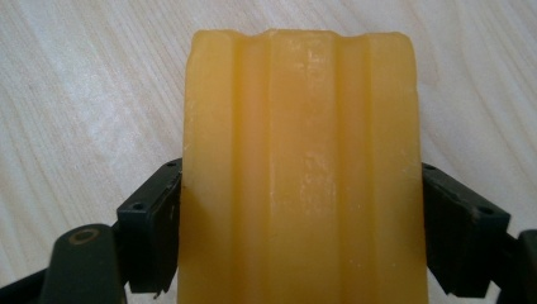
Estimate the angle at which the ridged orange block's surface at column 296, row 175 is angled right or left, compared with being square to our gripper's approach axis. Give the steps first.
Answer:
Normal (right, down, forward): (0.00, -0.10, -0.99)
Fingers: (-0.01, -0.31, 0.95)
Result: 0°.
